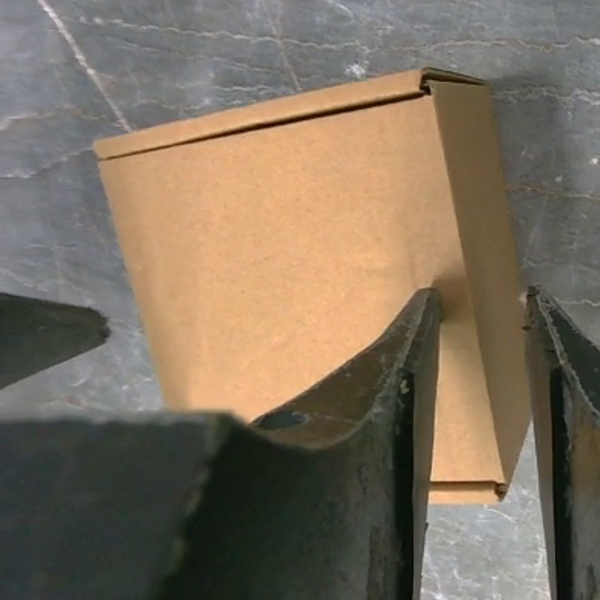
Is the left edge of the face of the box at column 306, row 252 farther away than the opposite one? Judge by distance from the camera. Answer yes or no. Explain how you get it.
Normal (right, down, forward): (-0.49, 0.31, -0.81)
Result: Yes.
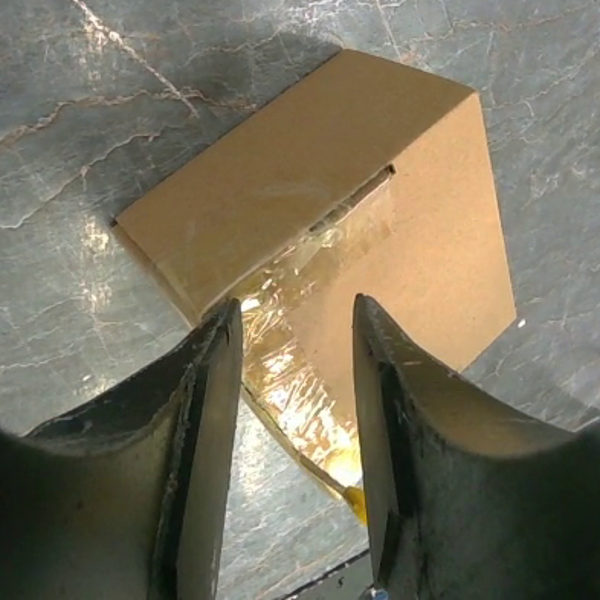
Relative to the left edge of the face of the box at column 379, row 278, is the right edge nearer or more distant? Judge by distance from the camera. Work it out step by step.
Normal (right, down, forward): (0.56, 0.43, -0.71)
Result: More distant.
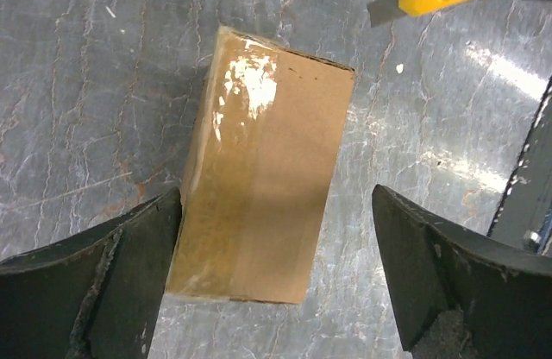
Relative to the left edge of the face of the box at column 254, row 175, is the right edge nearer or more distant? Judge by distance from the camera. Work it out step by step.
Normal (right, down, forward): (0.27, 0.19, -0.95)
Result: More distant.
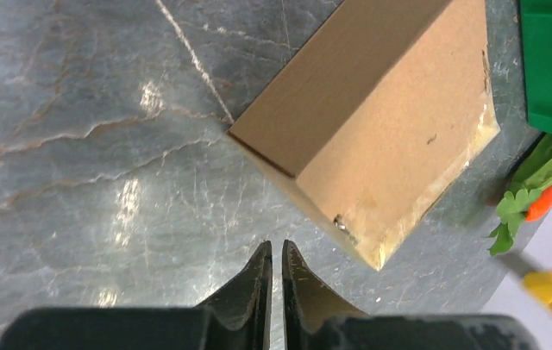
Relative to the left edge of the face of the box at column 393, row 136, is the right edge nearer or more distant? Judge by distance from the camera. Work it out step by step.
Normal (right, down, forward): (0.53, 0.38, -0.76)
Result: More distant.
